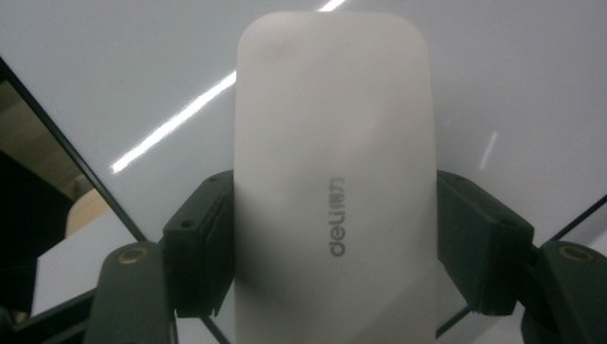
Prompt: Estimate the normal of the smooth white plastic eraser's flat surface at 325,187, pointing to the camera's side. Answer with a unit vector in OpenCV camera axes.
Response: (0.02, -0.06, -1.00)

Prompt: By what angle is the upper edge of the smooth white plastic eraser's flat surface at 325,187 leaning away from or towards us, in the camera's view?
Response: away by 1°

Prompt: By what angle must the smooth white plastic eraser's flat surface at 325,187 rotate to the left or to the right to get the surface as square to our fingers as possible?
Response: turn it left by 1°

